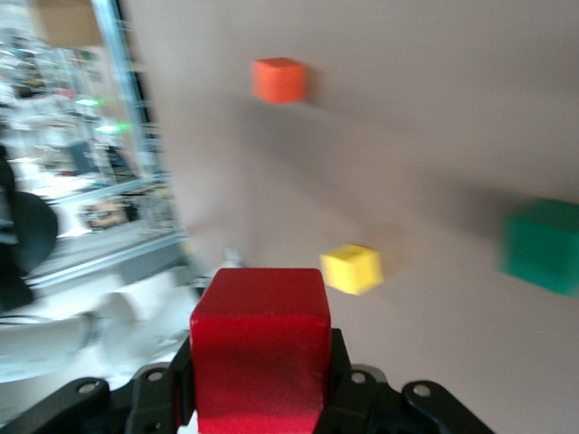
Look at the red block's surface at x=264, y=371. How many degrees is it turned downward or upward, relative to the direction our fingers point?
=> Downward by 2 deg.
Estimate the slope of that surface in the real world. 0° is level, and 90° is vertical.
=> 59 deg.
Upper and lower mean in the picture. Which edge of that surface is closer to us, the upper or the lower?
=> The upper edge.
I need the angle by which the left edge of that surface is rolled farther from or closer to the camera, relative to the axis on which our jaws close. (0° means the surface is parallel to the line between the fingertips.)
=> Farther from the camera by 1 deg.
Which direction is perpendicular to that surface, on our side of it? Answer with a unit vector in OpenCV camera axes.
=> (-0.01, 0.14, -0.99)
